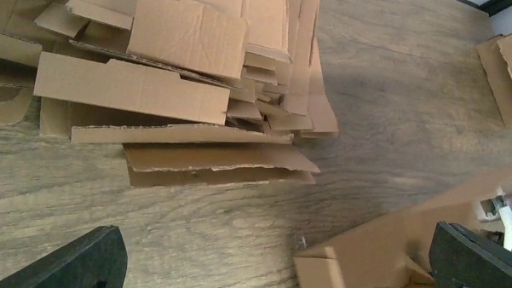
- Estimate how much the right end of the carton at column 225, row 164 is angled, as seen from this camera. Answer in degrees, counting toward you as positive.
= -25
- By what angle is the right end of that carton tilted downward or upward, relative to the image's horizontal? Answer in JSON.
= {"direction": "up", "degrees": 1}
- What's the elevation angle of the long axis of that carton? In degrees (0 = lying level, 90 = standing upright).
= 1°.
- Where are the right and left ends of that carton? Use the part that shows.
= column 318, row 163 and column 123, row 166
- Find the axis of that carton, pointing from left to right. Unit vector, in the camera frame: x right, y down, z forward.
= (0.88, 0.02, 0.48)
